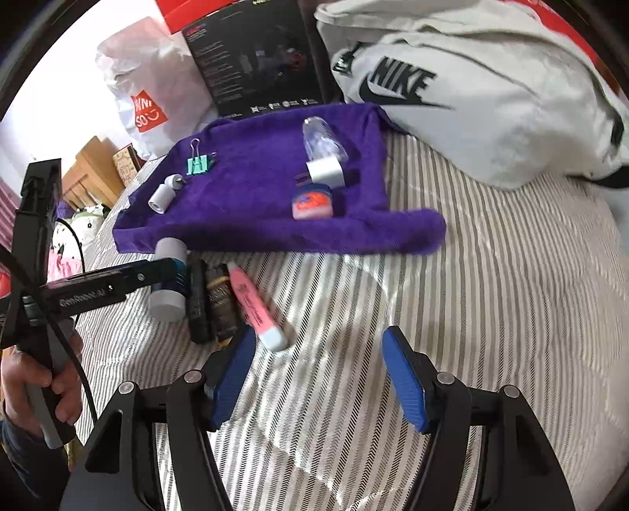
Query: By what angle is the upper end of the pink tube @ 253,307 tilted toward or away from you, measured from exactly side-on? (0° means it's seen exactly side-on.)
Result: away from me by 34°
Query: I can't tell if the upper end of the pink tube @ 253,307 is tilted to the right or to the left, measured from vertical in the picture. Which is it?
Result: to the left
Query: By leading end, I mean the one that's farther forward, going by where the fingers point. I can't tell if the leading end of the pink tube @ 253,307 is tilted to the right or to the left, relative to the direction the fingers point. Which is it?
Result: to the left
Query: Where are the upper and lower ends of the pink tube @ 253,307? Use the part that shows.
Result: 230,262 and 279,351
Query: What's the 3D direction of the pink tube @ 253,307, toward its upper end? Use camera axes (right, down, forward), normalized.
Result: x=-0.54, y=-0.62, z=0.56
